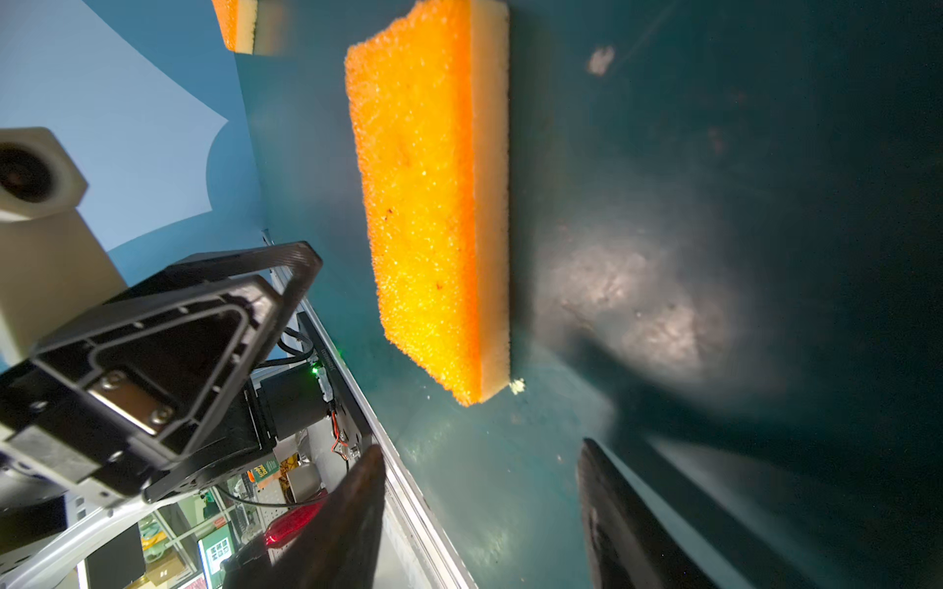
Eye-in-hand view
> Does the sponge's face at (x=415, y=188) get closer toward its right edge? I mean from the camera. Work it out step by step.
Normal (right, down, forward): [-0.74, 0.29, -0.61]
Result: yes
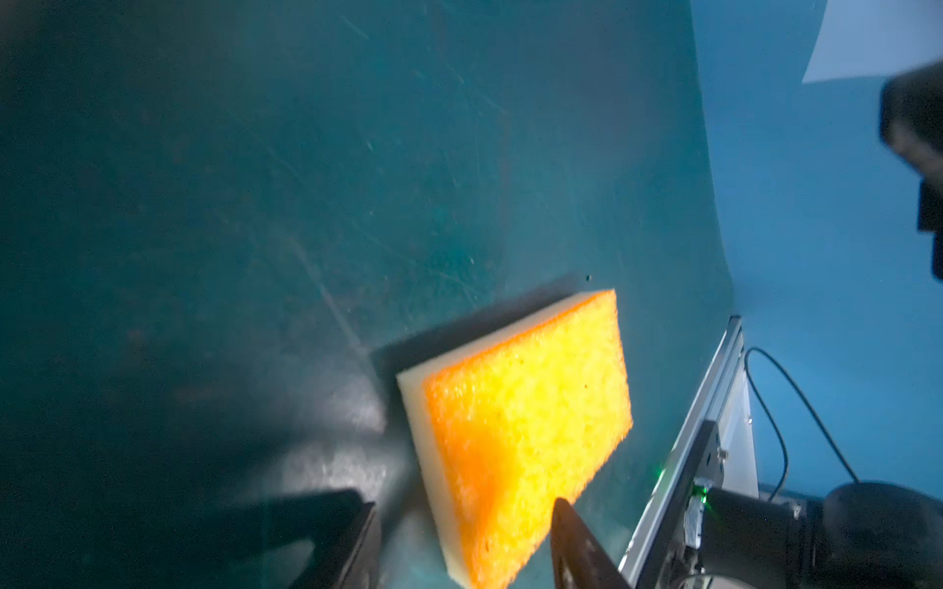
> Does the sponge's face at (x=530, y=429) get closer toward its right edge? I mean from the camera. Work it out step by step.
Normal (right, down, forward): [0.65, -0.09, -0.75]
Result: no
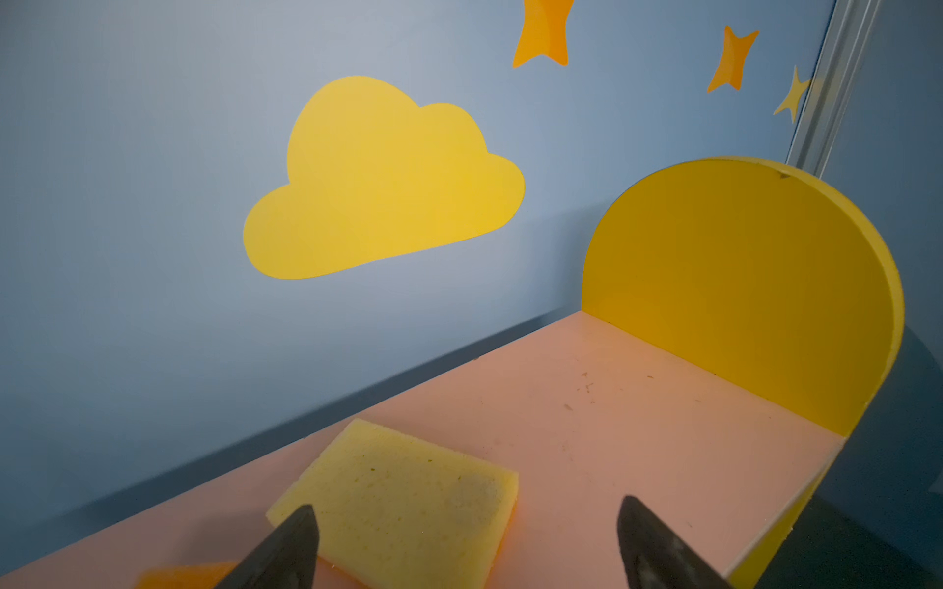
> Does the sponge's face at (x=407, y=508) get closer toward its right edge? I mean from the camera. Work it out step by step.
Normal (right, down, forward): [-0.09, -0.86, -0.51]
Result: yes
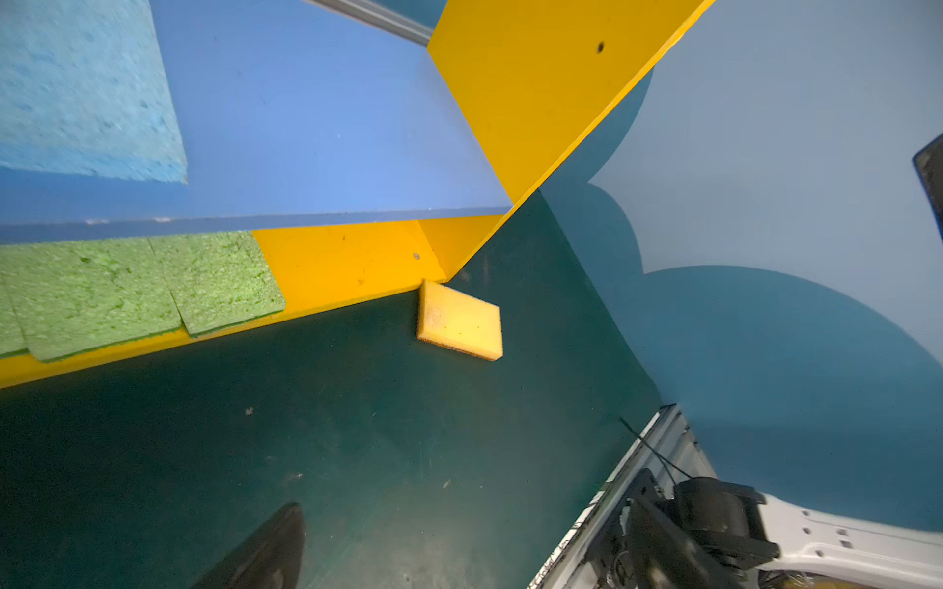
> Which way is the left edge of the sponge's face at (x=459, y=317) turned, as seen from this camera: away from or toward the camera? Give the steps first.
Normal (right, down, forward): [0.57, -0.47, -0.67]
Result: toward the camera
